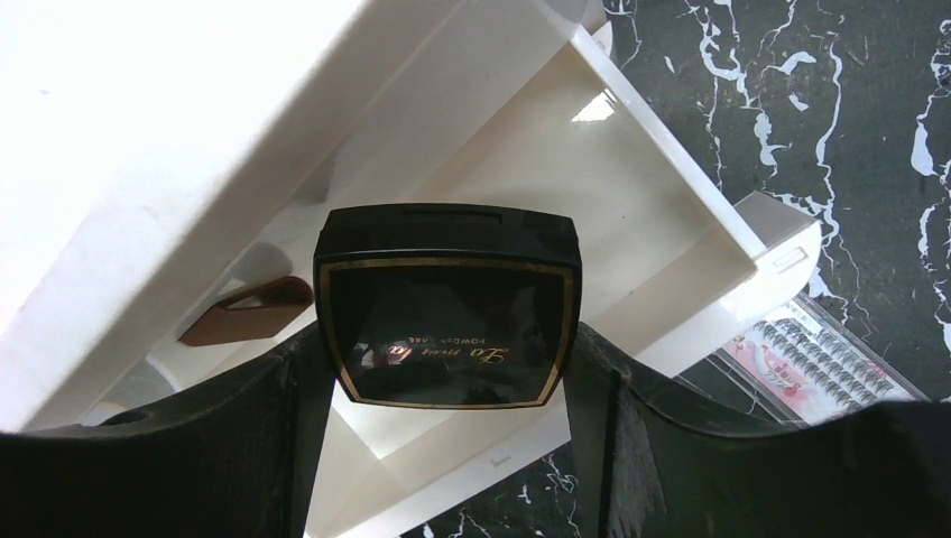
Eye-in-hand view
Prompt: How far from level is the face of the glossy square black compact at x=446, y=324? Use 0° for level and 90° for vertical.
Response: 27 degrees

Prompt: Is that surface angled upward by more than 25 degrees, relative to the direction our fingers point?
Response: no

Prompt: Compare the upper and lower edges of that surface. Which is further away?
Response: the lower edge

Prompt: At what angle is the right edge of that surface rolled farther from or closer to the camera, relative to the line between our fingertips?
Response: 1 degree farther from the camera

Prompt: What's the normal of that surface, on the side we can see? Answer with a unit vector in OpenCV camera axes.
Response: [0.03, 0.54, -0.84]

